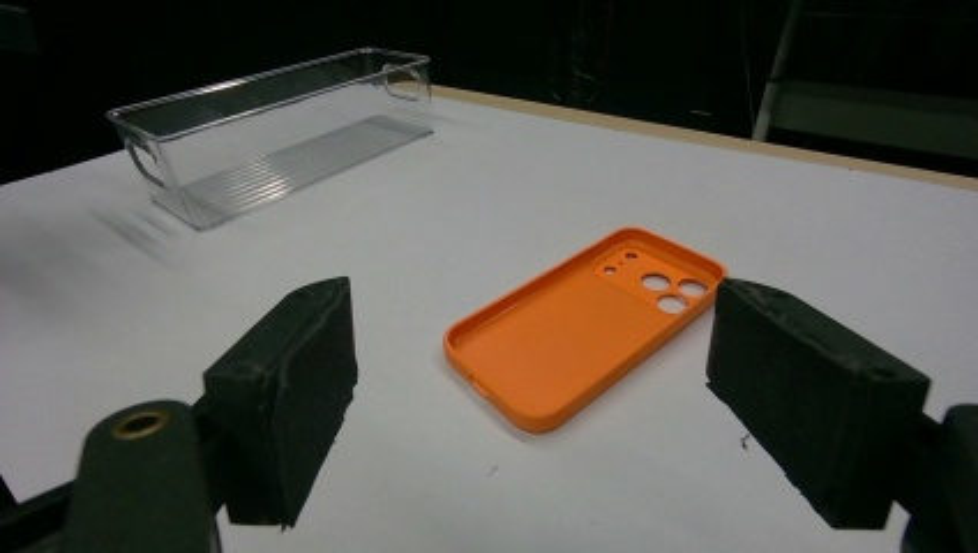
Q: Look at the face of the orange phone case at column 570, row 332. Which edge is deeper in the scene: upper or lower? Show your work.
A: Normal (right, down, forward): [-0.05, -0.80, -0.60]
Result: Upper
